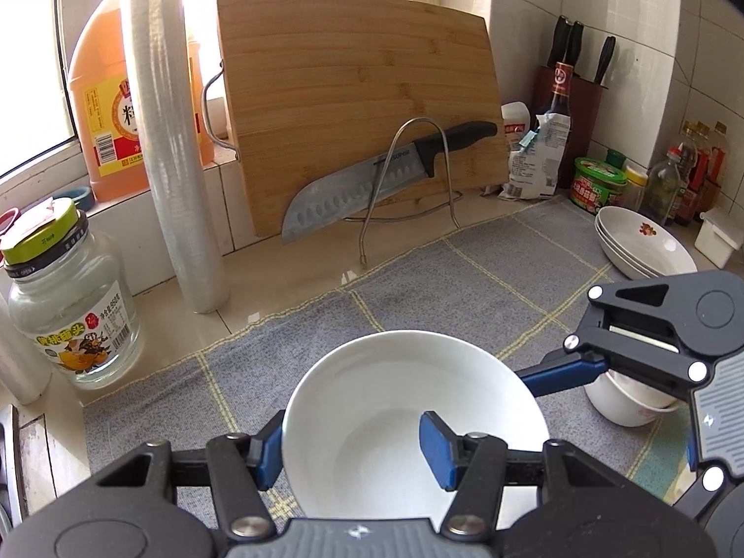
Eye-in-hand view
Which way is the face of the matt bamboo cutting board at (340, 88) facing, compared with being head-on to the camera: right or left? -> right
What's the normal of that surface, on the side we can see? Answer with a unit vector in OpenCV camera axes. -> (0.52, 0.20, -0.83)
